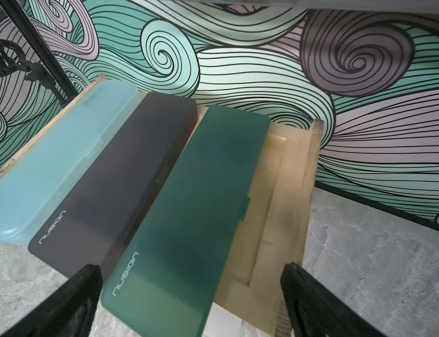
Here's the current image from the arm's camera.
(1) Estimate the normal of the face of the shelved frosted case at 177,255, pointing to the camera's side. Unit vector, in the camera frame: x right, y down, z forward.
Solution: (0.04, -0.56, -0.82)
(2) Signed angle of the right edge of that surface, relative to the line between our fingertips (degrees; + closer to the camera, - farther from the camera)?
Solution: 6
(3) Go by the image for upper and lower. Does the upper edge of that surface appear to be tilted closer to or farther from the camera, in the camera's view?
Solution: Farther from the camera.
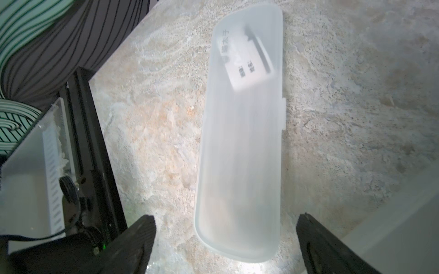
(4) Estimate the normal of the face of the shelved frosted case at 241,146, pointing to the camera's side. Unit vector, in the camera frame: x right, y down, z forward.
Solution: (-0.41, -0.15, -0.90)
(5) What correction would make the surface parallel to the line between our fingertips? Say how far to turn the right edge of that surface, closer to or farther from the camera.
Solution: Turn it farther from the camera by 23 degrees.
